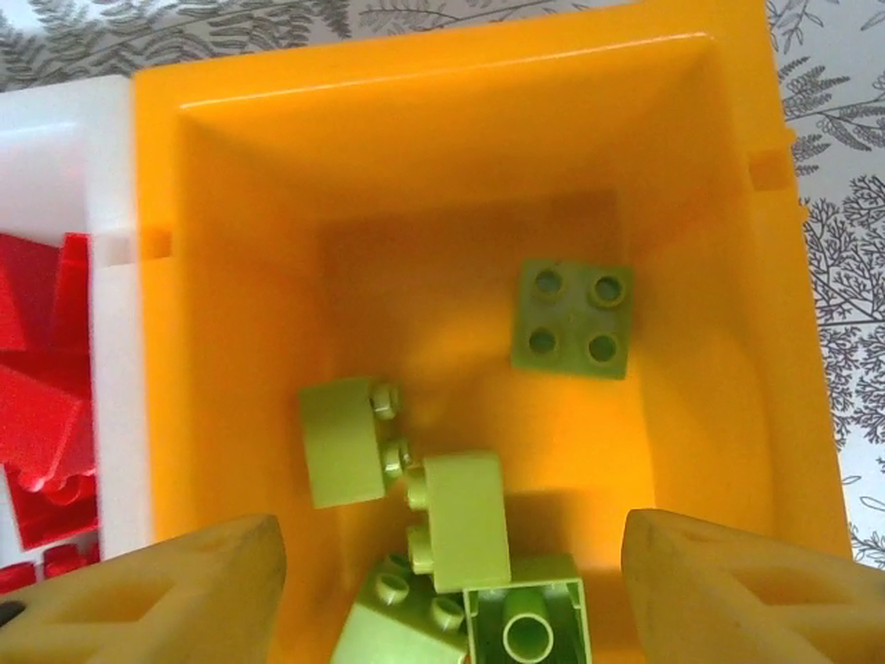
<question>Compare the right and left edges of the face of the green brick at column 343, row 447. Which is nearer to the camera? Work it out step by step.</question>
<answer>Normal (right, down, forward): (-0.09, -0.09, -0.99)
Result: The right edge.</answer>
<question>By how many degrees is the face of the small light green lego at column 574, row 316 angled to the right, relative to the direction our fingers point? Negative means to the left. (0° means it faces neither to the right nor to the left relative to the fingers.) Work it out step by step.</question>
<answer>Normal (right, down, forward): (-0.06, -0.01, -1.00)
Fingers: (0.00, -0.42, 0.91)
Result: -3</answer>
